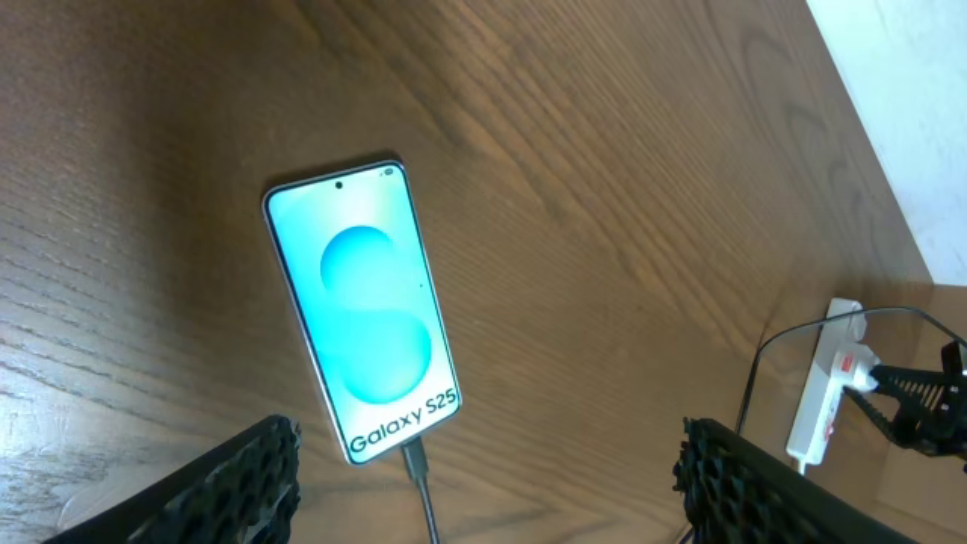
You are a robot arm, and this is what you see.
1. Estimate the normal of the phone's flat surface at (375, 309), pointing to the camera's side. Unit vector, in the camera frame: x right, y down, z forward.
x=0.56, y=0.13, z=-0.82
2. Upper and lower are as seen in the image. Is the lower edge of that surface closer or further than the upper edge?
further
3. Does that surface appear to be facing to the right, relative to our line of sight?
yes
